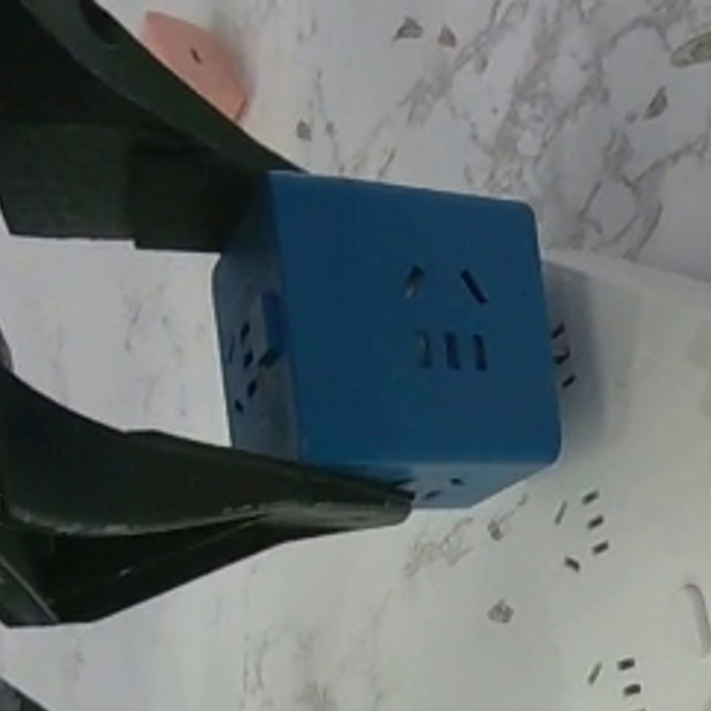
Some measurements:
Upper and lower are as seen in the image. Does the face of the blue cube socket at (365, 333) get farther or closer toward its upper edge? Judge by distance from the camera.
farther

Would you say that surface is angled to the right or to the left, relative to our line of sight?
to the right

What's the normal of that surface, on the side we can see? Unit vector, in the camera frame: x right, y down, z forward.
(0.29, -0.28, -0.92)

